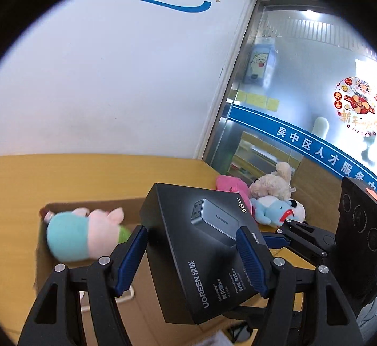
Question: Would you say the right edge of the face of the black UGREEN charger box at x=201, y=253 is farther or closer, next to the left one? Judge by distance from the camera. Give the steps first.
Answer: Normal (right, down, forward): [0.50, -0.57, -0.65]
Result: Farther

